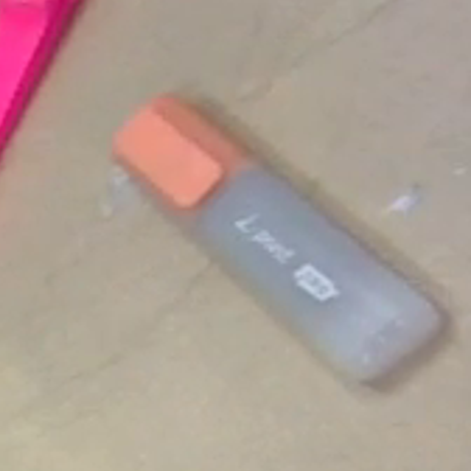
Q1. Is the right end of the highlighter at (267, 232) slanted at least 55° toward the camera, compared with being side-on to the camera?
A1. No

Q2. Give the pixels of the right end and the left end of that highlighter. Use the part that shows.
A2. (408, 359) and (135, 114)

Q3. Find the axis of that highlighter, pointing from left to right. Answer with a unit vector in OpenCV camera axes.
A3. (0.58, 0.63, -0.52)

